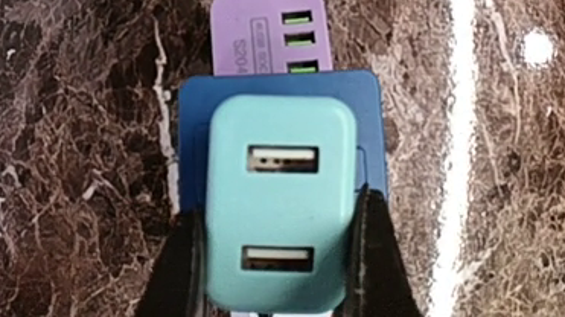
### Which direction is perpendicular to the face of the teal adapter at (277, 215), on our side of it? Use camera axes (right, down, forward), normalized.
x=0.02, y=0.15, z=-0.99

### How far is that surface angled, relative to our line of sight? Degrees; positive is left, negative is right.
-1

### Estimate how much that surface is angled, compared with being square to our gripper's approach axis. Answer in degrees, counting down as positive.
-38

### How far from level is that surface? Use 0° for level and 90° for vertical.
11 deg

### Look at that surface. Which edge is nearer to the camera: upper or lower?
the upper edge

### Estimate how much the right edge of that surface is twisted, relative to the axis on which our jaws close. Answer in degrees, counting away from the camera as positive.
-4

